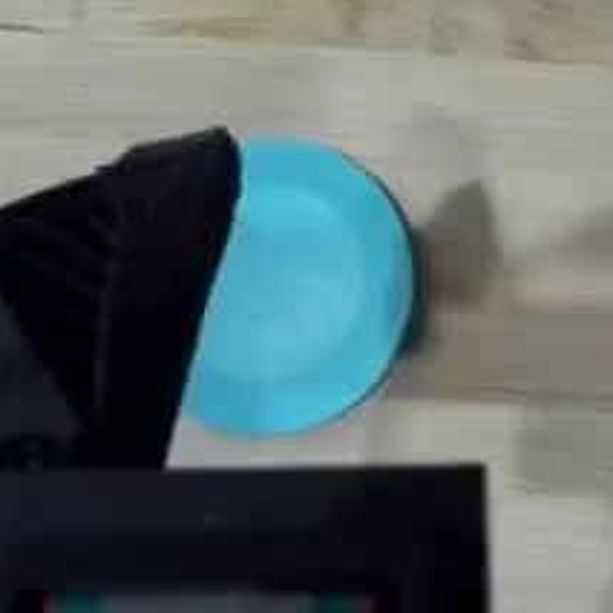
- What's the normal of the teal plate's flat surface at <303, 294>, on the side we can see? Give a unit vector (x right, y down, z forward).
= x=-0.22, y=-0.01, z=-0.98
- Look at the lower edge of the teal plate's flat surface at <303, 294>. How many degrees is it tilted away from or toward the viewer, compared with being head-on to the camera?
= Toward the viewer by 1°.
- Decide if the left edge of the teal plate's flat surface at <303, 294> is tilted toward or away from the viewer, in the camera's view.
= Away from the viewer.
